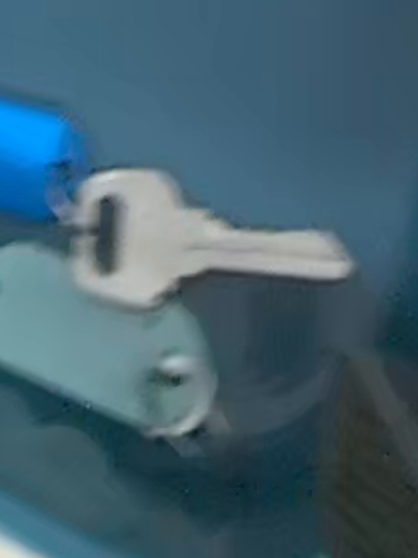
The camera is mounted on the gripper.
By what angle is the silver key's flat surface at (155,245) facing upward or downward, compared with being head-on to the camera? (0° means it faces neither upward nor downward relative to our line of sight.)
11° up
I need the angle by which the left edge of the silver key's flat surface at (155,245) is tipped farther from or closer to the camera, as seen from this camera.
1° closer
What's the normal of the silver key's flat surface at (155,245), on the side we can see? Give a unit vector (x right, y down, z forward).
(0.06, -0.17, -0.98)
